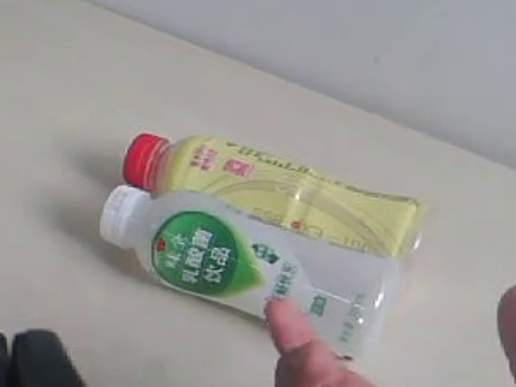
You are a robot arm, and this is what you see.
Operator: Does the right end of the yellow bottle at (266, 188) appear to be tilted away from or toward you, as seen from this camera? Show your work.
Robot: Ends: right (418, 237); left (129, 144)
Axis, left to right (right, down, forward): (0.90, 0.31, -0.31)
Result: toward
